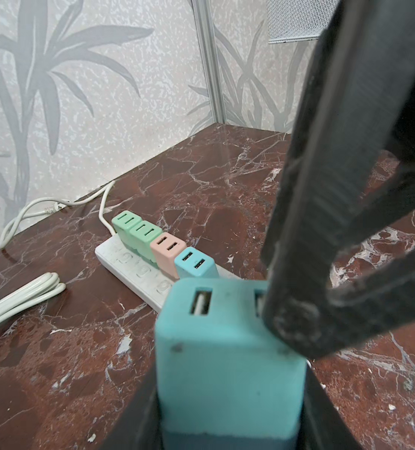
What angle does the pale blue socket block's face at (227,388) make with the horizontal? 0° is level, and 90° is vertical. 68°
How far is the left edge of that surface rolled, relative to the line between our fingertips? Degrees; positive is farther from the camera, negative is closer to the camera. 4
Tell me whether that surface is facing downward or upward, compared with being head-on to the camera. Downward
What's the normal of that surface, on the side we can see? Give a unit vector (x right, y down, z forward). [-0.17, 0.30, -0.94]
